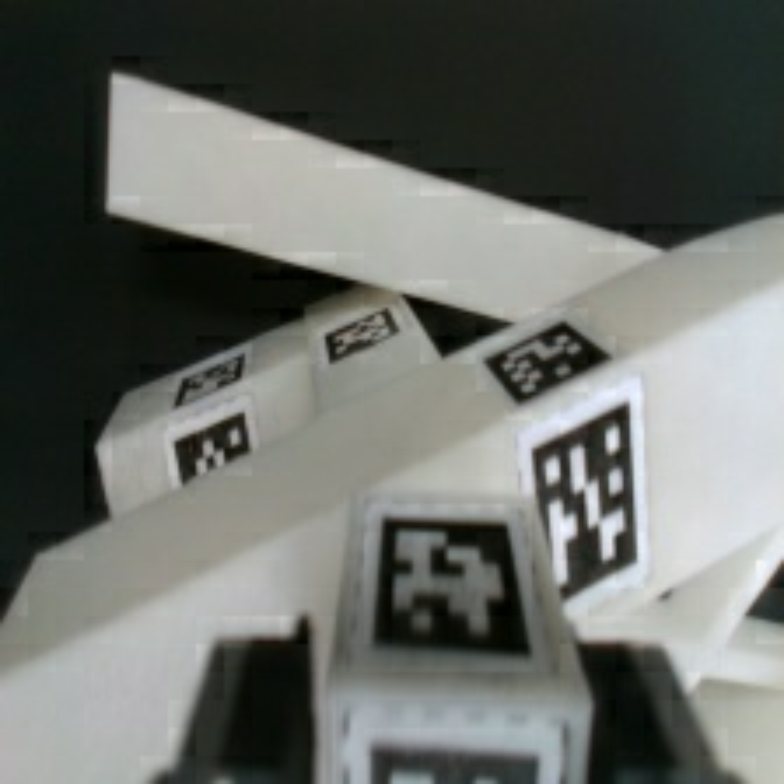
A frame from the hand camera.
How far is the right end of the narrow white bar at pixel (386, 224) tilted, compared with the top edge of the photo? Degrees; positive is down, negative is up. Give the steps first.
Ends: right (651, 293); left (108, 149)
Result: 15
